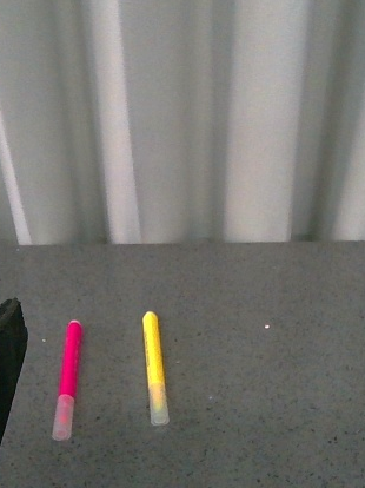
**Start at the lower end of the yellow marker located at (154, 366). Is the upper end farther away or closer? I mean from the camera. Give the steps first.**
Ends: upper (150, 311); lower (159, 425)
Axis, lower to upper (right, down, forward): x=-0.11, y=-0.56, z=0.82
Result: Farther away.

